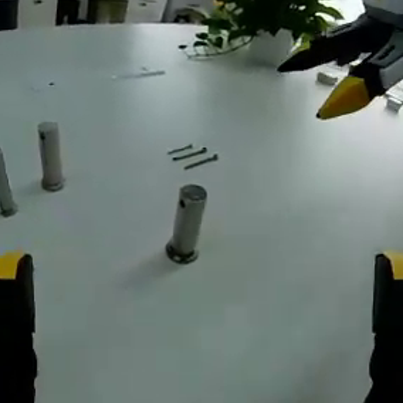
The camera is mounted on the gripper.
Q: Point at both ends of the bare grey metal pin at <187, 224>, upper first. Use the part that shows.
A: <195, 184> and <179, 263>
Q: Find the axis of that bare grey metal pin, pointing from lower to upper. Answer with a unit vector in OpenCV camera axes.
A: [0.17, -0.76, -0.62]
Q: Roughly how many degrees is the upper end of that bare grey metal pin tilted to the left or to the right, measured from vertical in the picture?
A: Right by 11°
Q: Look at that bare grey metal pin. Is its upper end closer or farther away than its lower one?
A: Closer
